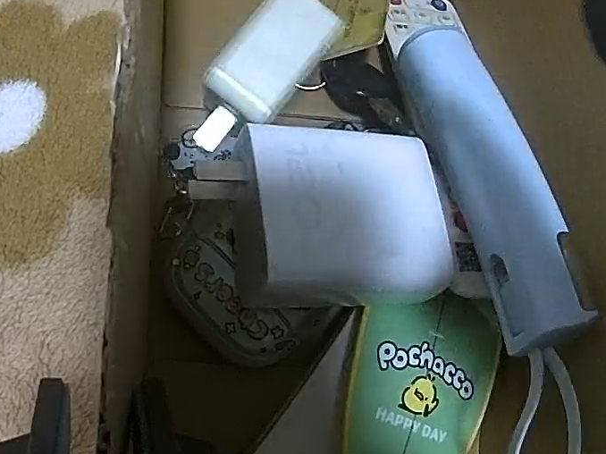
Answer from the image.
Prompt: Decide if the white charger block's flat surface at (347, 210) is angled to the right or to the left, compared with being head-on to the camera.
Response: Right

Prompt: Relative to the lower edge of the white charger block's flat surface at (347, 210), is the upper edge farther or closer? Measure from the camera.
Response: Farther

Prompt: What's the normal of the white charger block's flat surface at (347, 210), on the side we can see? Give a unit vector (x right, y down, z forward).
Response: x=0.34, y=-0.33, z=-0.88

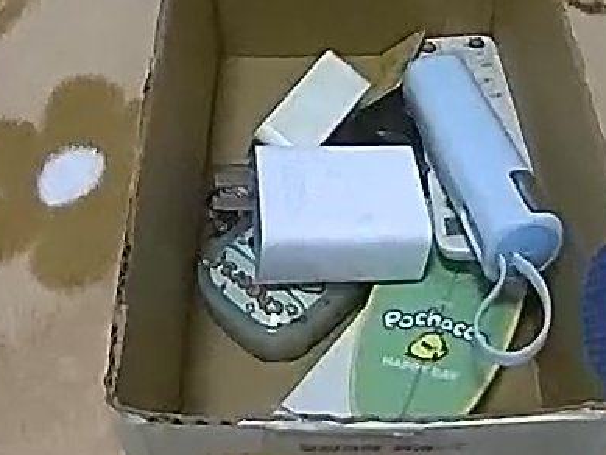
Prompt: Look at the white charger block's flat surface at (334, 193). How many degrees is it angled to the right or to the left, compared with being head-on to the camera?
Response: 7 degrees right

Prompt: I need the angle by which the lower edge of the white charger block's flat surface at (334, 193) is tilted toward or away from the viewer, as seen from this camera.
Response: 42 degrees toward

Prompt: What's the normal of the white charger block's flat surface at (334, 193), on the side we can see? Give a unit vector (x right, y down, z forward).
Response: x=0.07, y=-0.65, z=-0.76

